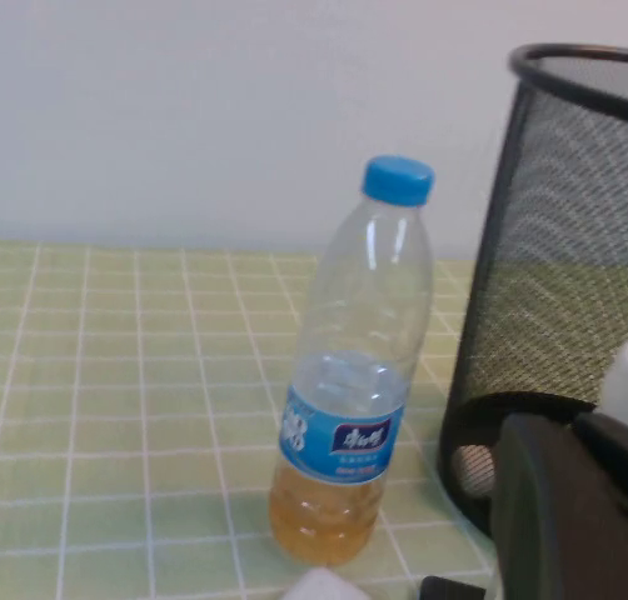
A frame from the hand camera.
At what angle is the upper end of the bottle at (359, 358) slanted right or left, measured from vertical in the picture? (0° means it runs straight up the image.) Right by 11 degrees.
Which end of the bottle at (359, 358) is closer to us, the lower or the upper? Upper.
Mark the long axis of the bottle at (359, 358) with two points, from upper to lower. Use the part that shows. (399, 156) and (318, 565)
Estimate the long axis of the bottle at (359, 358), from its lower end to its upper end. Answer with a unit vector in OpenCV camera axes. [0.16, -0.92, -0.35]
